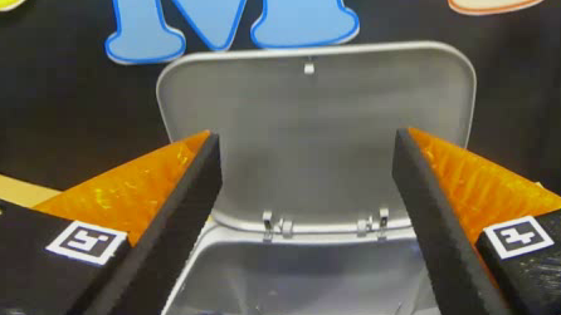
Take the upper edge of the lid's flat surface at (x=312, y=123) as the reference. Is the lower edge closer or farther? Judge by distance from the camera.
Farther.
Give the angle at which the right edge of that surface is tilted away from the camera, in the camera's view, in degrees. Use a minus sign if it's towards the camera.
-4
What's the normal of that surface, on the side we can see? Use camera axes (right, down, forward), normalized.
x=-0.11, y=0.73, z=-0.67
